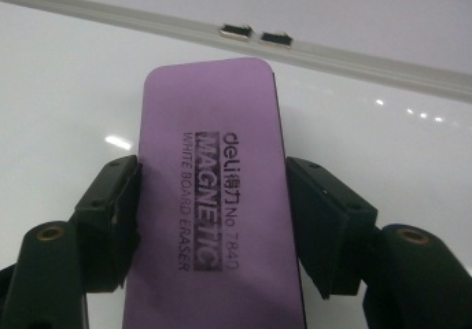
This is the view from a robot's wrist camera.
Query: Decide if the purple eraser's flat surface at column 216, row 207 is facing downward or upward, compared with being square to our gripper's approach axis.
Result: up
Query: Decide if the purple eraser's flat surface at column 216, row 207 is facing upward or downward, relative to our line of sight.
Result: up
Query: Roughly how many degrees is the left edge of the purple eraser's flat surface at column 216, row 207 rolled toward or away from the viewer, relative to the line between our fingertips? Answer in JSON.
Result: {"direction": "away", "degrees": 10}
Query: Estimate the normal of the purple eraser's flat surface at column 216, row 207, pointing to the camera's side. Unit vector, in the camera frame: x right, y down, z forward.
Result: x=0.01, y=-0.35, z=-0.94
